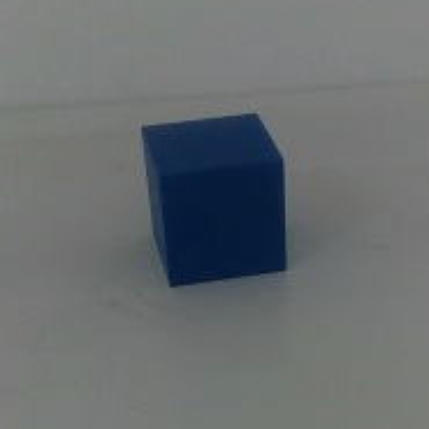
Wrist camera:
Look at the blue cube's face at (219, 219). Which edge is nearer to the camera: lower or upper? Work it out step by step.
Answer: Normal (right, down, forward): (0.17, 0.49, -0.86)
Result: upper
